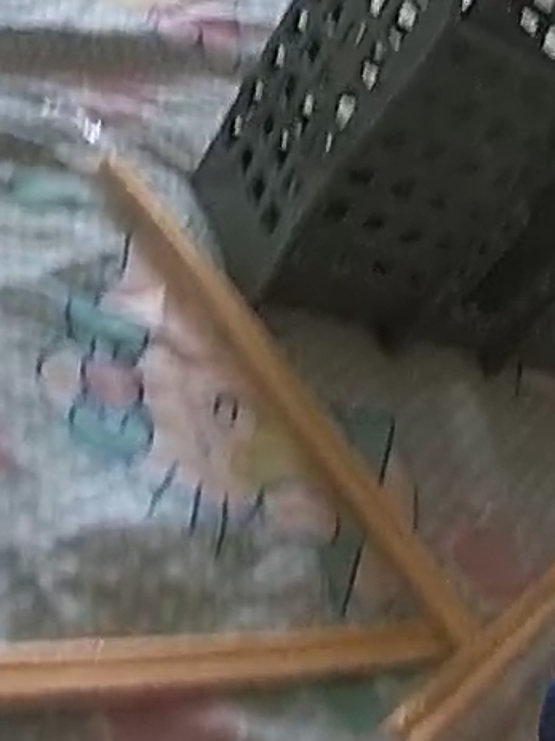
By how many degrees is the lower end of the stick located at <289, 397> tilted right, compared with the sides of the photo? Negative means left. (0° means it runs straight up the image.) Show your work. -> Ends: lower <466, 639>; upper <104, 159>
Result: 37
